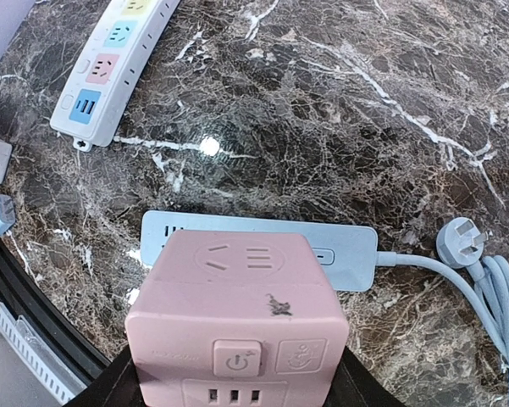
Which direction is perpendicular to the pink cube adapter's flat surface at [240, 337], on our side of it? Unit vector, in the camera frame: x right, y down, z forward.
(0.07, 0.22, -0.97)

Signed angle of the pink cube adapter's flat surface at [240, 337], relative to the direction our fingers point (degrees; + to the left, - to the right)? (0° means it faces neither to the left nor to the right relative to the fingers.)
0

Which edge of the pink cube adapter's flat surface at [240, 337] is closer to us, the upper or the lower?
Upper

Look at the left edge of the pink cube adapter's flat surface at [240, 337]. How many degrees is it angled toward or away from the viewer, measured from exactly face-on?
Toward by 1°

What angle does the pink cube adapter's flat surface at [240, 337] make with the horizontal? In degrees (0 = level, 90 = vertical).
24°

